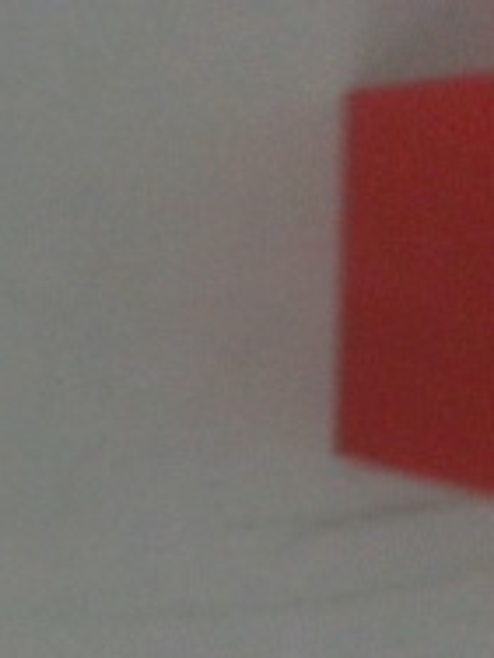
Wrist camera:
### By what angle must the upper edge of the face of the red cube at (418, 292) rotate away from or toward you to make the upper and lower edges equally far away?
Turn it away from me by 5°

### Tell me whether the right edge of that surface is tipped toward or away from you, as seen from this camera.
Toward

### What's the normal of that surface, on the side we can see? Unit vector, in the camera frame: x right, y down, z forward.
(-0.89, 0.05, -0.46)

